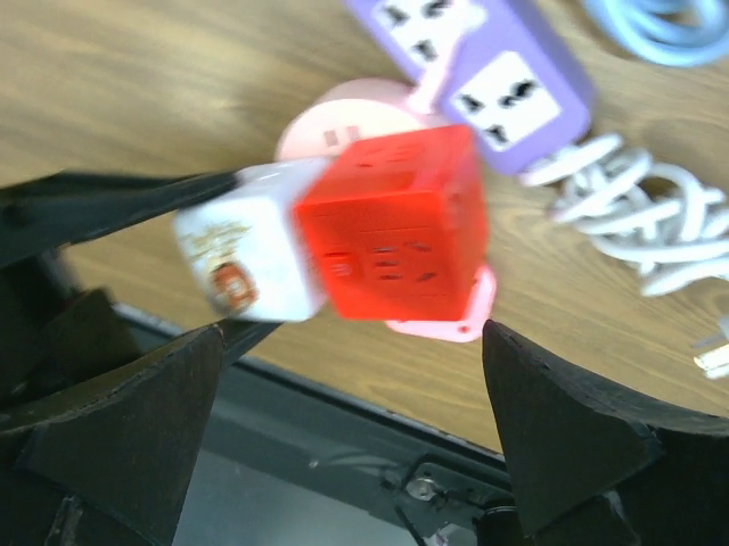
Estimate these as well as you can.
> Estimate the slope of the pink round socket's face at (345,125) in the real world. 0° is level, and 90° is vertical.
8 degrees
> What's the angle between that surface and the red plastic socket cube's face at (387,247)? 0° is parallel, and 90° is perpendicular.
8 degrees
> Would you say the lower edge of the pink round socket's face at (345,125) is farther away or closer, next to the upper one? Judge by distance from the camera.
farther away
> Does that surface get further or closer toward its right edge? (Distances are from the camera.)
closer
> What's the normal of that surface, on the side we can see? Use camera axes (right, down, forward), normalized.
[-0.31, 0.46, -0.83]
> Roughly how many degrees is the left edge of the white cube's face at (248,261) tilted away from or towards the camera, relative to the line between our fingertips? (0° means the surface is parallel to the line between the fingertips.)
away by 20 degrees
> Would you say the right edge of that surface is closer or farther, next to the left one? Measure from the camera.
closer
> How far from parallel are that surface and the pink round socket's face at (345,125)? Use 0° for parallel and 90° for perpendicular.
2 degrees
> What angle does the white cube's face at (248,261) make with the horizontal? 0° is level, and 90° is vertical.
10 degrees
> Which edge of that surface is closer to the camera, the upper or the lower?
upper
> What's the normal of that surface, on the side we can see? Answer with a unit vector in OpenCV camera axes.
[-0.34, 0.45, -0.83]
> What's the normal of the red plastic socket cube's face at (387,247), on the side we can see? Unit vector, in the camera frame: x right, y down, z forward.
[-0.25, 0.58, -0.78]
